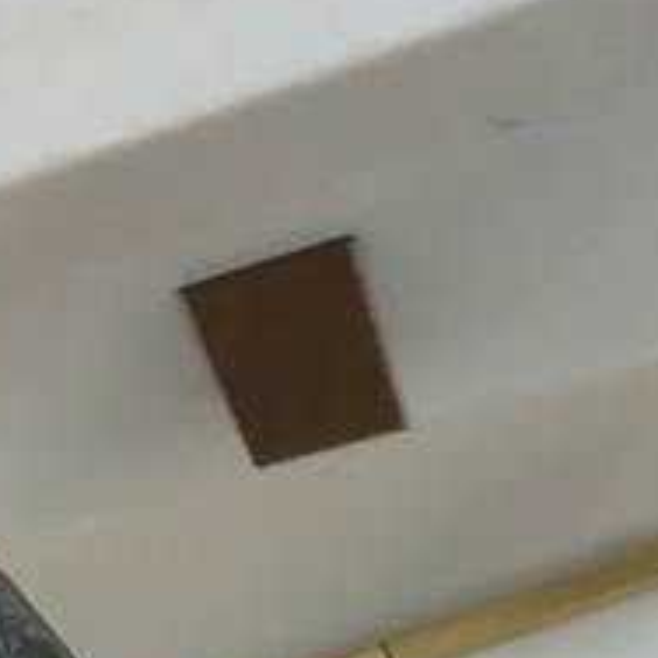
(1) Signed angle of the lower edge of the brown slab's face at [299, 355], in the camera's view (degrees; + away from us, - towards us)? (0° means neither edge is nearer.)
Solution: 48
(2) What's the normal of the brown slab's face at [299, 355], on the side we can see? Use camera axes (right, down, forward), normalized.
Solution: (0.19, 0.72, -0.67)
